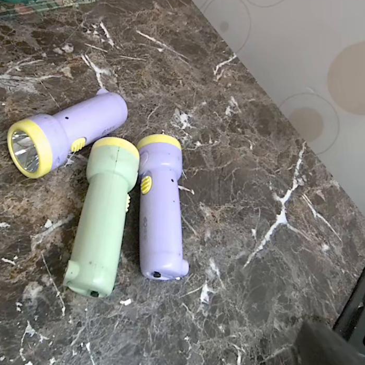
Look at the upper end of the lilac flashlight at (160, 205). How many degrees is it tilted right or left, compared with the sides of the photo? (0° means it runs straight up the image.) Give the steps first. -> Ends: upper (162, 134); lower (159, 279)
Result: 1 degree right
